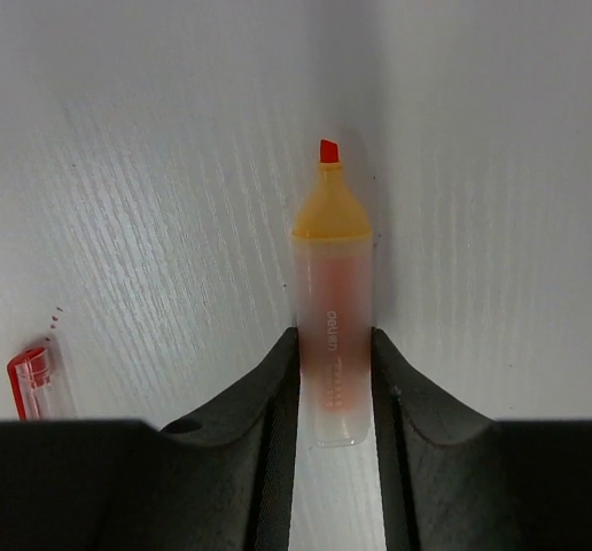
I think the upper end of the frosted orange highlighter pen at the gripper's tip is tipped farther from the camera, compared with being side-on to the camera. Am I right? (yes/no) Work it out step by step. Ends: upper (327, 140); lower (341, 445)
Axis, lower to upper (right, down, forward): x=-0.07, y=-0.95, z=-0.30
Result: No.
